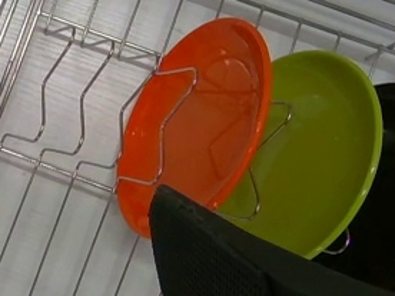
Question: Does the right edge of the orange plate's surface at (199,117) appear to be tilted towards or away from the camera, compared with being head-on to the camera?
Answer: Towards the camera

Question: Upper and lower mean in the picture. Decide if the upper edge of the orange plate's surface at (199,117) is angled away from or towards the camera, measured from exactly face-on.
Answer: Away from the camera

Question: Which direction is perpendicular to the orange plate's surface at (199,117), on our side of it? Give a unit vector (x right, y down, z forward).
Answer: (-0.74, -0.36, -0.56)

